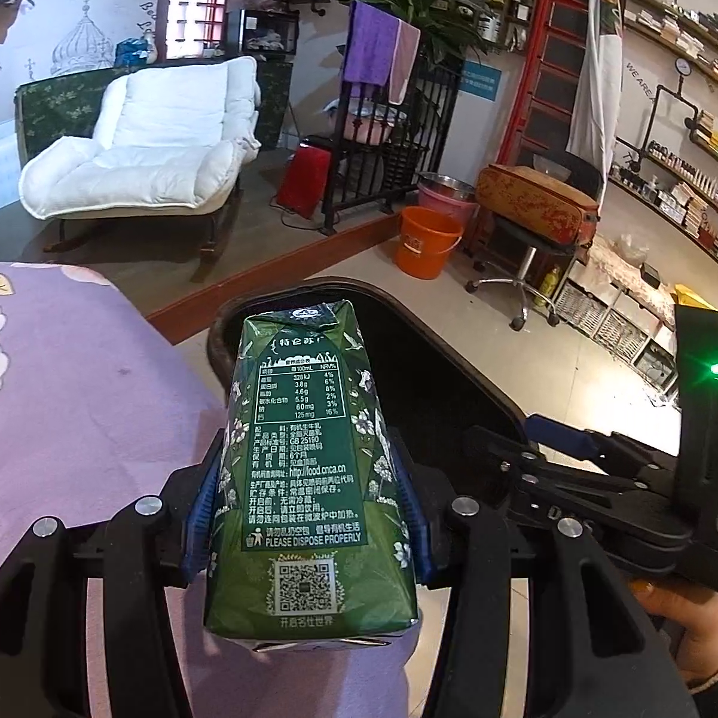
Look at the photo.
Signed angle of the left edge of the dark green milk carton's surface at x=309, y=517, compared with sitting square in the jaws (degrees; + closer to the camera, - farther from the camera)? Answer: -6
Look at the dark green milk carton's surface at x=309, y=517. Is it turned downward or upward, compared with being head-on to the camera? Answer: upward
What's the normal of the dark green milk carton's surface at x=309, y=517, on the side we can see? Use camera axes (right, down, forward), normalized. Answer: x=0.00, y=-0.71, z=-0.71
